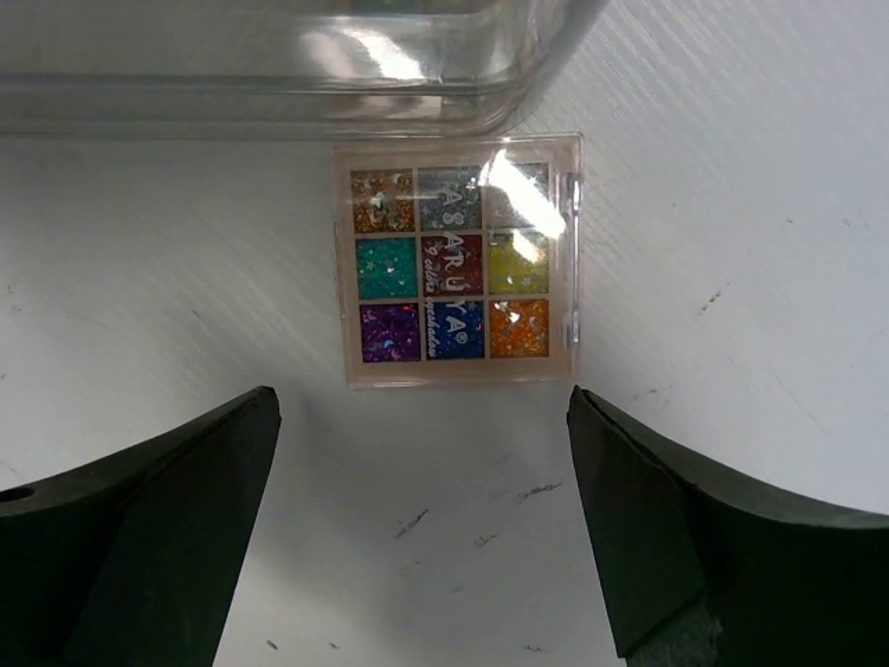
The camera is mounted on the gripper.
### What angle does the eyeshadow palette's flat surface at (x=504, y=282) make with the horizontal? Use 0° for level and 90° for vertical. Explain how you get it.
Normal (right, down, forward): x=-0.02, y=0.16, z=-0.99
Up: x=-0.02, y=0.19, z=-0.98
Result: 2°.

